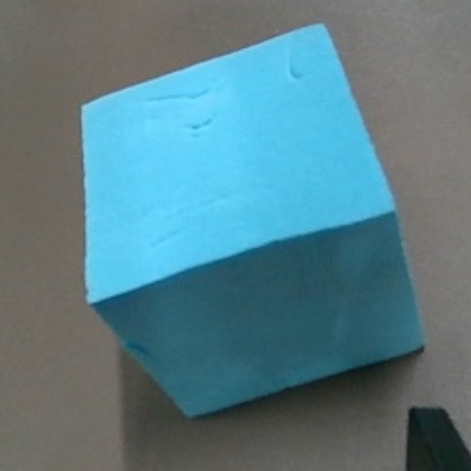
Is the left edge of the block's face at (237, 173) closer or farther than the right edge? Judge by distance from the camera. farther
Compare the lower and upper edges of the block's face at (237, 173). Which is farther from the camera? upper
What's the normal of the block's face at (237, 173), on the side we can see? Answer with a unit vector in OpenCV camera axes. (-0.28, -0.54, -0.80)
